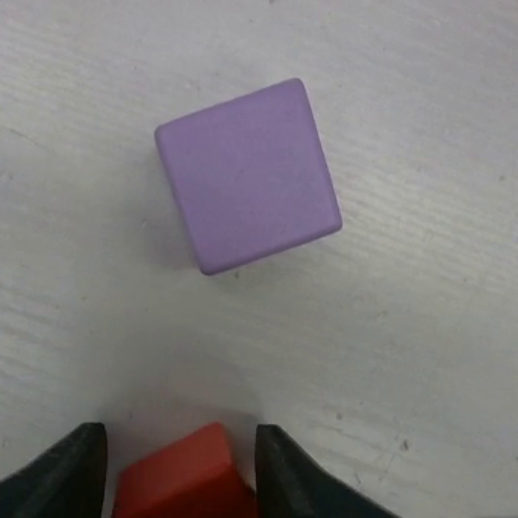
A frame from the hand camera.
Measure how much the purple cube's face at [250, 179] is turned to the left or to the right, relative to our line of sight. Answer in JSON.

{"direction": "right", "degrees": 7}

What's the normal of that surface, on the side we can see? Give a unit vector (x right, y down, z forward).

(0.14, 0.03, -0.99)

